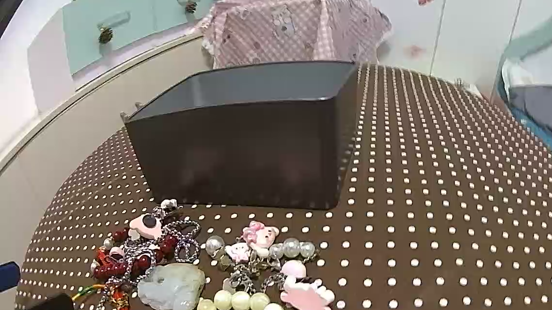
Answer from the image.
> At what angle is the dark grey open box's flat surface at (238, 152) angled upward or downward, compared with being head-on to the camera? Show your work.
Normal (right, down, forward): [-0.31, 0.50, -0.81]
Result: Down by 33°
